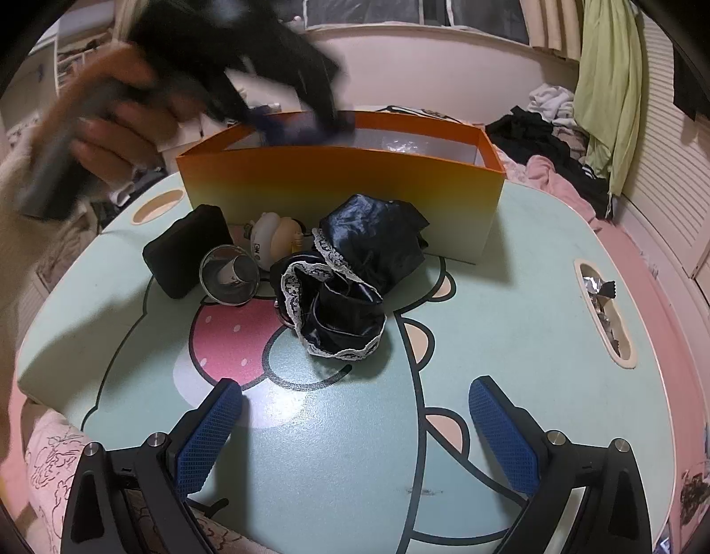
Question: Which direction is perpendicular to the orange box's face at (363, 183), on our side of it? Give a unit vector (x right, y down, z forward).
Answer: (-0.25, 0.71, -0.66)

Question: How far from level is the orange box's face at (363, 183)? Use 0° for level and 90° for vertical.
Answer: 87°

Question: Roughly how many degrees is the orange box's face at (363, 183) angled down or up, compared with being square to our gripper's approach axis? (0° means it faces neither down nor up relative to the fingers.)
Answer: 38° down

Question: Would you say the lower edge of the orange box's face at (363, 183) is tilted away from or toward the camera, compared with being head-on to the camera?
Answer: away

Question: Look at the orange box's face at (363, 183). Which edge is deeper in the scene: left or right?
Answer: left

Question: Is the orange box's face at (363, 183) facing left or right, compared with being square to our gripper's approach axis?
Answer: left

